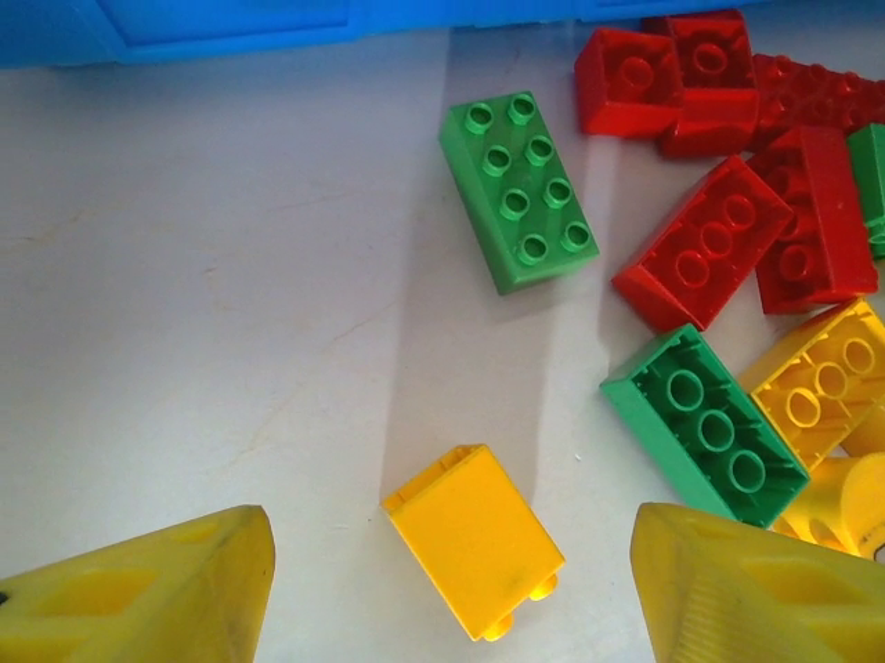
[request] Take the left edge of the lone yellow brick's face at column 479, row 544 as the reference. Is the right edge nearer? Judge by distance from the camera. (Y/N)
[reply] N
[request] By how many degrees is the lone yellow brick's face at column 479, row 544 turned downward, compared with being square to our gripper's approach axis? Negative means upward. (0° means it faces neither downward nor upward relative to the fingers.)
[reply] -39
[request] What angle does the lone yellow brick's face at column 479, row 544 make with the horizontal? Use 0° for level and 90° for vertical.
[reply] 1 degree
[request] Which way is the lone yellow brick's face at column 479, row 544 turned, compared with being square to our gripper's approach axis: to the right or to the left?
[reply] to the right
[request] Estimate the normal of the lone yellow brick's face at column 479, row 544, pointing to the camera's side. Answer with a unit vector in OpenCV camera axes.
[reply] x=0.19, y=-0.22, z=-0.96
